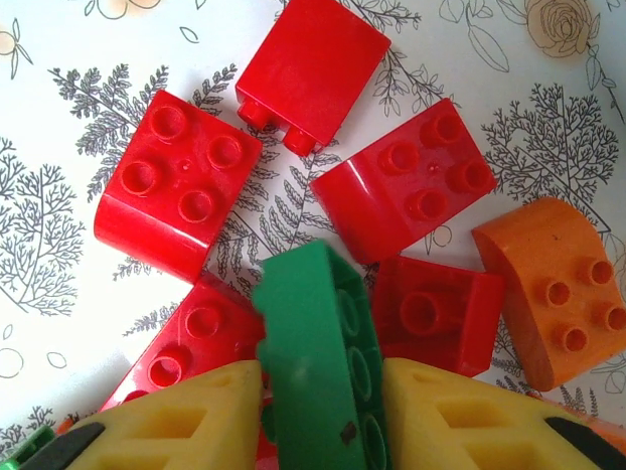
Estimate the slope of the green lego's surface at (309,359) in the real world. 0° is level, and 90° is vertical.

38°

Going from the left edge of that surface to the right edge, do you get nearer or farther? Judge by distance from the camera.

Nearer

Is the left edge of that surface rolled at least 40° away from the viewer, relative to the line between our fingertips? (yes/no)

No

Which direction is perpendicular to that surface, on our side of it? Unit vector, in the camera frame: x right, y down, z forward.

(-0.37, -0.35, -0.86)

